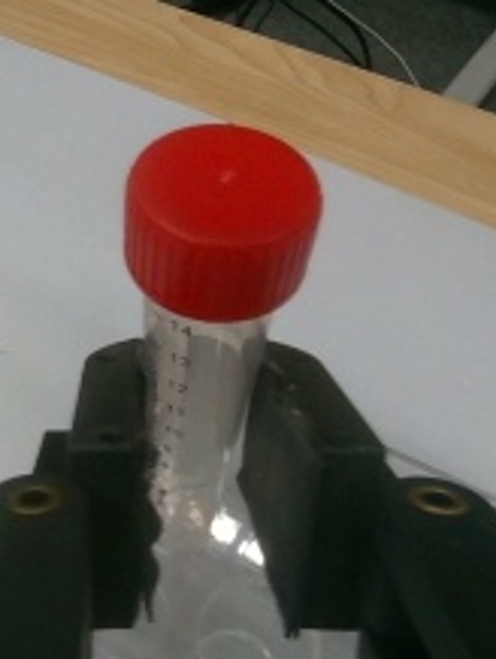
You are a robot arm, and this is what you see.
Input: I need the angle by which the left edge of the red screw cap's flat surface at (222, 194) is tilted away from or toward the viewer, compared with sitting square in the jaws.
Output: 0 degrees
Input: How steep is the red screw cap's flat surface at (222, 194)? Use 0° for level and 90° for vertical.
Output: 4 degrees
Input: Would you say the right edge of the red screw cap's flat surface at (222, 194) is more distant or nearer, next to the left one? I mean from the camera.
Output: more distant
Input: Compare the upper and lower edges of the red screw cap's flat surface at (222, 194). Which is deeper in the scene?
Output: the upper edge
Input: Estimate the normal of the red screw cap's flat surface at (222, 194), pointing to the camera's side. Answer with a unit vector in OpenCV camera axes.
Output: x=0.16, y=-0.55, z=-0.82
